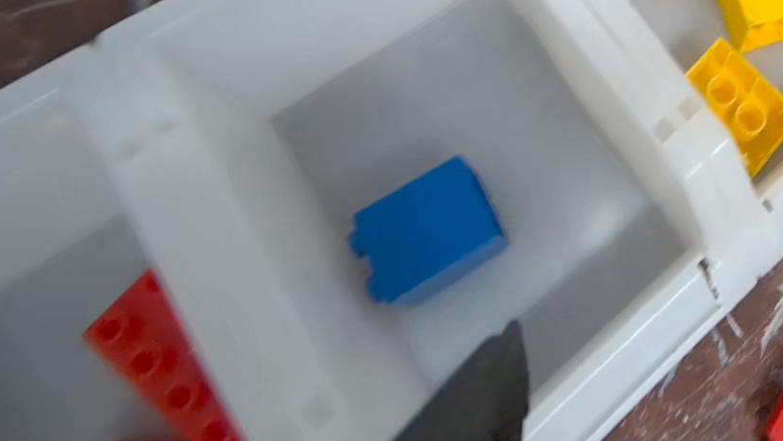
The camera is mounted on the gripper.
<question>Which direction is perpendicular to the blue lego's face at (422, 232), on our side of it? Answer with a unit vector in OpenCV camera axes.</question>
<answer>(-0.29, -0.14, -0.95)</answer>
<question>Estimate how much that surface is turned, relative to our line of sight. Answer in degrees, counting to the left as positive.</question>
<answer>15</answer>
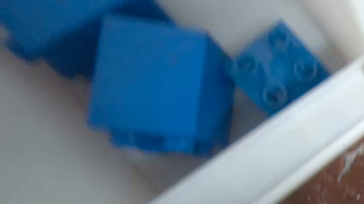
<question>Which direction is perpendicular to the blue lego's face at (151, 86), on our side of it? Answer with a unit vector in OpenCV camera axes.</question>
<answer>(-0.39, -0.25, -0.88)</answer>
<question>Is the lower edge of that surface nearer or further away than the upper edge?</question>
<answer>Nearer</answer>
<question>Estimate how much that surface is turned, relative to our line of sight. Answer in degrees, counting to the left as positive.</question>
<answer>27</answer>
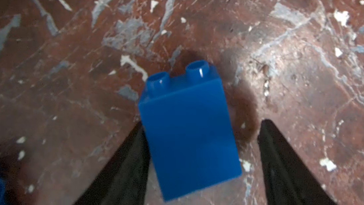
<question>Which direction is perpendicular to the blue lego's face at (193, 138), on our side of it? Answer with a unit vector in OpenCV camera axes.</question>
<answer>(0.00, 0.45, -0.89)</answer>
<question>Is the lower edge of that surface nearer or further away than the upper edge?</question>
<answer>Further away</answer>
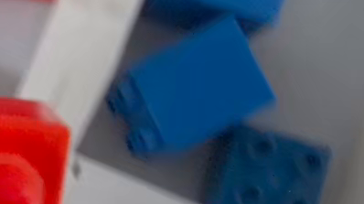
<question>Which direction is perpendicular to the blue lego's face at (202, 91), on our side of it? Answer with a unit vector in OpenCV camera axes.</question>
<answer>(0.32, -0.16, -0.93)</answer>
